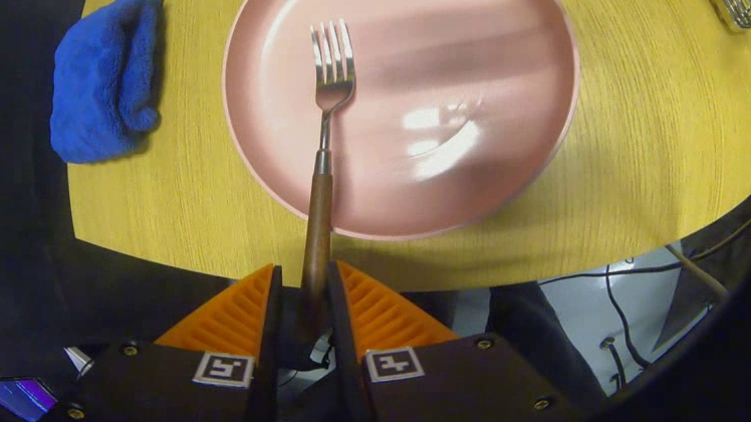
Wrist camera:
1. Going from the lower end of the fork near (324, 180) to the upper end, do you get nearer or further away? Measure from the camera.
further away
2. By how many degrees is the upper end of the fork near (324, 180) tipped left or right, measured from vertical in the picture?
right by 5 degrees
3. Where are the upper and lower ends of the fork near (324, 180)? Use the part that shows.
(336, 19) and (306, 339)
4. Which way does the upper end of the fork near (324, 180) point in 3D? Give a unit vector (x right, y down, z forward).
(0.04, -0.99, 0.15)
